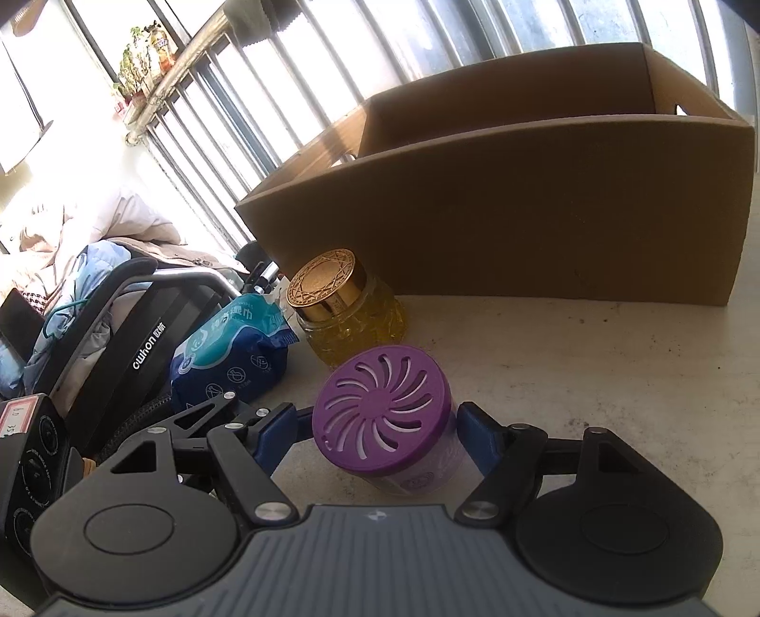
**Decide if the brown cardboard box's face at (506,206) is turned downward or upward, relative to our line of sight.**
down

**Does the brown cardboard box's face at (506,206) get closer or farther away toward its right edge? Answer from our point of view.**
closer

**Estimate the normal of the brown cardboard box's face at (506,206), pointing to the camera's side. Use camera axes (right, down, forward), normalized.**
x=-0.41, y=0.74, z=-0.53

